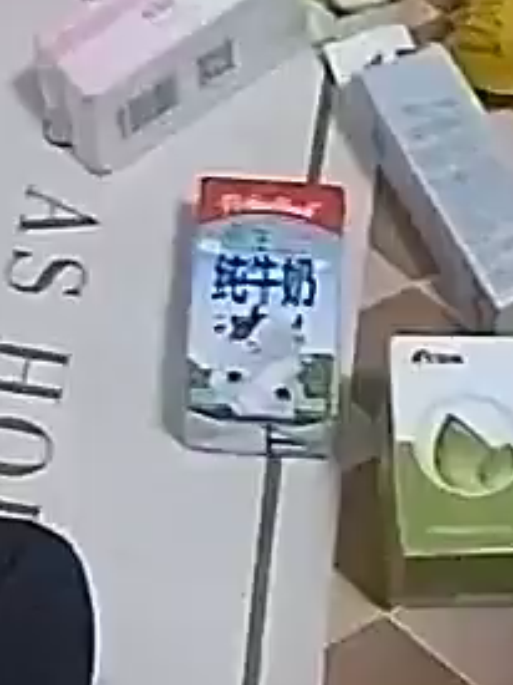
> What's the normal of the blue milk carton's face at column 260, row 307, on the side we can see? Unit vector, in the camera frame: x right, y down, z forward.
(-0.01, -0.45, -0.89)
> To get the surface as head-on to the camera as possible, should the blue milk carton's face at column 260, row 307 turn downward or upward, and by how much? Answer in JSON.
{"turn": "down", "degrees": 28}
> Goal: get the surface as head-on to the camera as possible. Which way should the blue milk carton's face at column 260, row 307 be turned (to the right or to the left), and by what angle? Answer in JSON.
{"turn": "none", "degrees": 0}
